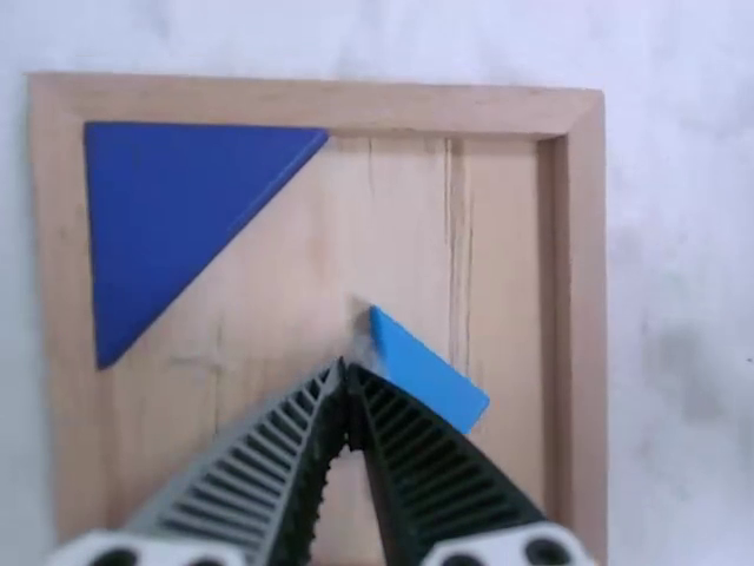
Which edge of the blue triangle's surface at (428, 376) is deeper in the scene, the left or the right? the right edge
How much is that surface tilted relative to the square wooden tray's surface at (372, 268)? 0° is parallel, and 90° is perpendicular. 1 degree
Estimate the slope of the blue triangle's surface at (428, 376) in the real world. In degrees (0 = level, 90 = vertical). 2 degrees
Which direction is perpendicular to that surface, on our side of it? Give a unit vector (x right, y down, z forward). (0.13, 0.03, -0.99)
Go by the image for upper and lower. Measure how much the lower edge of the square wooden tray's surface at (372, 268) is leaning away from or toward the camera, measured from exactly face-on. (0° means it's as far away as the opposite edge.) 1 degree away from the camera
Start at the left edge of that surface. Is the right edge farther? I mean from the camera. yes
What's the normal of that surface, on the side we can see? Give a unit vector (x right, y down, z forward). (0.15, 0.04, -0.99)
